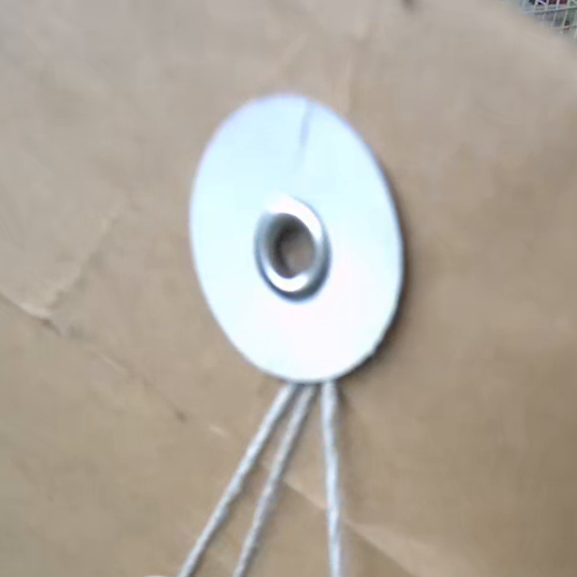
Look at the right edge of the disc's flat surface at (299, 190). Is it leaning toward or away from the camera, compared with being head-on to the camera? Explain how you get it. Normal (right, down, forward): (-0.49, 0.15, -0.86)
Result: Toward.
